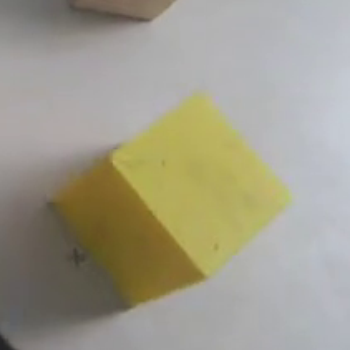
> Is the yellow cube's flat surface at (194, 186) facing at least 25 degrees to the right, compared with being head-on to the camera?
Yes.
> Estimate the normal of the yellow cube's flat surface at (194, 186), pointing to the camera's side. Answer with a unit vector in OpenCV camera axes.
x=0.52, y=-0.36, z=-0.78
